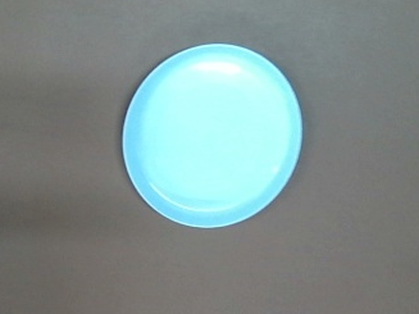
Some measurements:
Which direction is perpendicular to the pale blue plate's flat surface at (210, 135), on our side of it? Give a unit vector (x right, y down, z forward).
x=0.10, y=0.22, z=-0.97
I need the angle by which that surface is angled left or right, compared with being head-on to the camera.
right by 6 degrees
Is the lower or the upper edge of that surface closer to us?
upper
